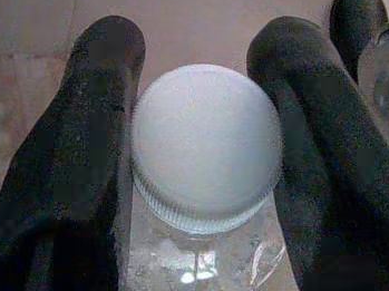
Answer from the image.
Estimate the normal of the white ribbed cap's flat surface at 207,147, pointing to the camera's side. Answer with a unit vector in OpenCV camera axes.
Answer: x=0.13, y=-0.29, z=-0.95
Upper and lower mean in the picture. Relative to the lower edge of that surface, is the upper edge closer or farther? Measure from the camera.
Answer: Farther.
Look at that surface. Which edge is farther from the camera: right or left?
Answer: Right.
